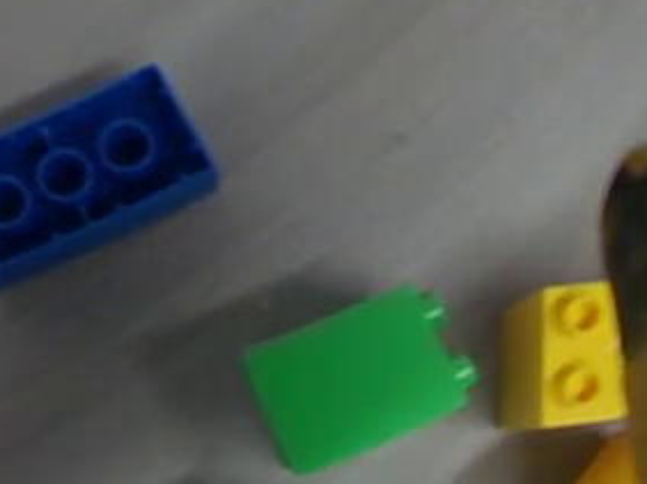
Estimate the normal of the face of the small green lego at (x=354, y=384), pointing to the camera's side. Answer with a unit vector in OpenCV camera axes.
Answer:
[0.06, -0.18, -0.98]
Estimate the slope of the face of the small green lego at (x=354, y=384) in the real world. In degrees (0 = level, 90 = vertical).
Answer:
1°
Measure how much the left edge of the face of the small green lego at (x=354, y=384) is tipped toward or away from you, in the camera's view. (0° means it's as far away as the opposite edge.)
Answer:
5° toward me
